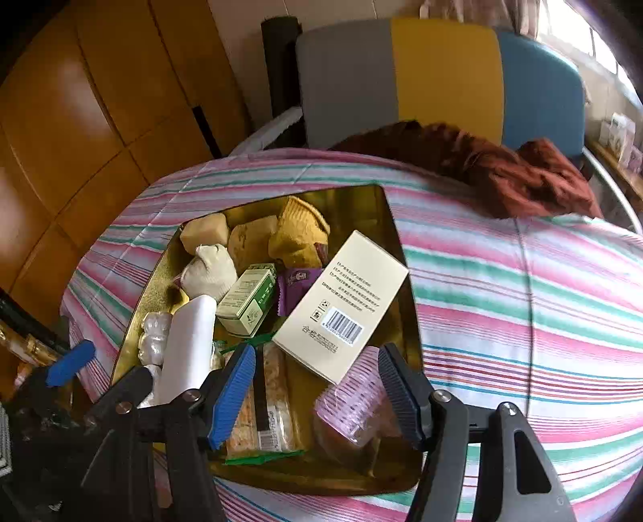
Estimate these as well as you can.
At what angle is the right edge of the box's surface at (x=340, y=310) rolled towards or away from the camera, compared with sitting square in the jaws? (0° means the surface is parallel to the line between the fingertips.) Away by 6 degrees.
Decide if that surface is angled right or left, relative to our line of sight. Right.
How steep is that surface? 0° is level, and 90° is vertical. 26 degrees.
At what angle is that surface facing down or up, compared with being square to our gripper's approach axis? Up by 34 degrees.
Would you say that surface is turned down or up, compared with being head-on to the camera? Up.
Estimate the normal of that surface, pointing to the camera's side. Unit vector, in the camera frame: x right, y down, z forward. [0.12, -0.40, -0.91]
